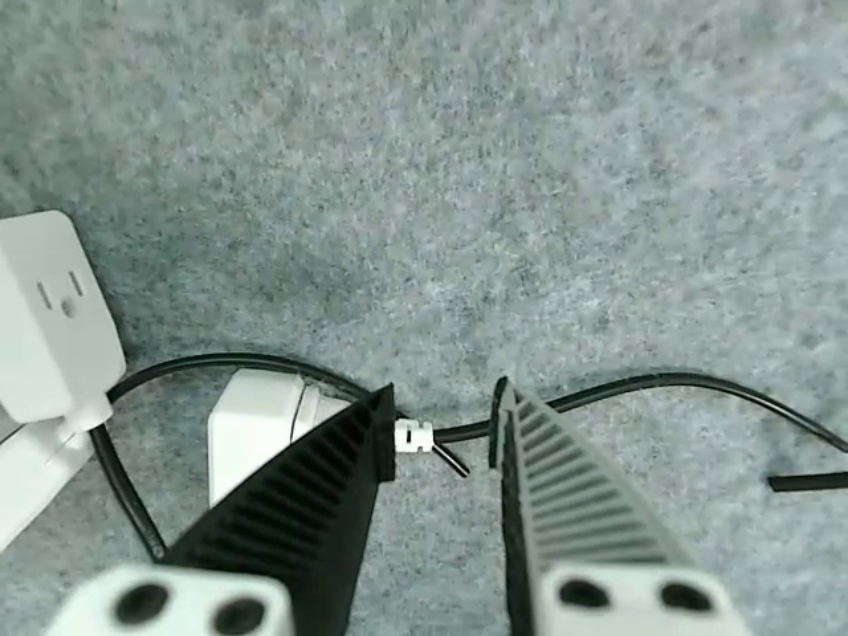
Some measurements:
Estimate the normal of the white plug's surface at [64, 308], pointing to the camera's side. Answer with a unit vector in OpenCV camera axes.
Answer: x=0.97, y=-0.18, z=-0.15
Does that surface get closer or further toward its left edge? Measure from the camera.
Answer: Closer
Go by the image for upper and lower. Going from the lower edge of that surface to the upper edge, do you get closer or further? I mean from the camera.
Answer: Further
